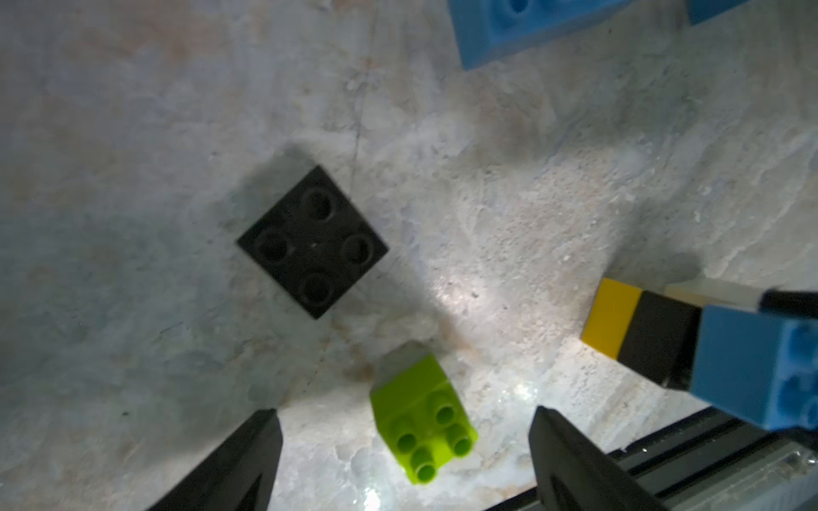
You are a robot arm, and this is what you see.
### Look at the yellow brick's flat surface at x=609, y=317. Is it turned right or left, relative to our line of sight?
left

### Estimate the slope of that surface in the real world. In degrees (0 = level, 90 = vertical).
85 deg

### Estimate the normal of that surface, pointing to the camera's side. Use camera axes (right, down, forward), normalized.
x=-0.91, y=-0.19, z=-0.38

